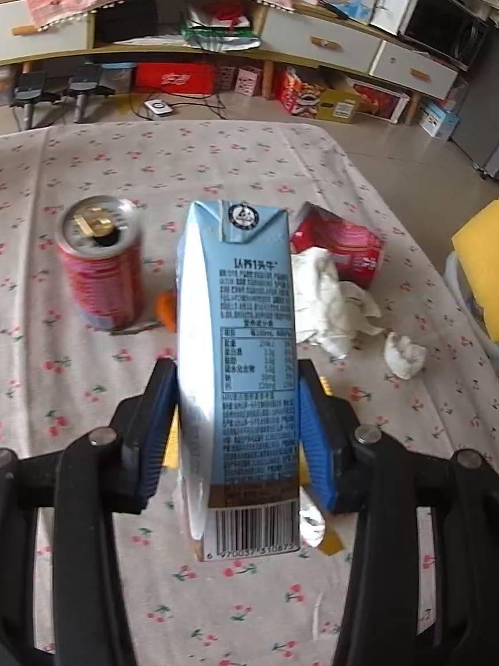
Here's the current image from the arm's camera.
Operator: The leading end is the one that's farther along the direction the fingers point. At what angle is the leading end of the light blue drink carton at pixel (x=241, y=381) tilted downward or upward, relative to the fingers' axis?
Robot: upward by 56°
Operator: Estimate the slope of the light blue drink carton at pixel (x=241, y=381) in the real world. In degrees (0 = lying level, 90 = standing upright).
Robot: 17°
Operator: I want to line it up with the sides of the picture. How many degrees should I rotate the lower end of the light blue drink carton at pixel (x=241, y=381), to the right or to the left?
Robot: turn it to the left by 1°
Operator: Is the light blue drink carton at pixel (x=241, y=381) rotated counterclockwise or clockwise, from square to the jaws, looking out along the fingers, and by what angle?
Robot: counterclockwise by 1°
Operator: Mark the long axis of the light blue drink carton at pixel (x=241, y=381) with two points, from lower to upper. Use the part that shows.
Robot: (x=243, y=560) and (x=237, y=200)
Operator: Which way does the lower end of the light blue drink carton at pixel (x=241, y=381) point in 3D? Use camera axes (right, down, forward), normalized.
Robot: [0.03, 0.99, -0.17]
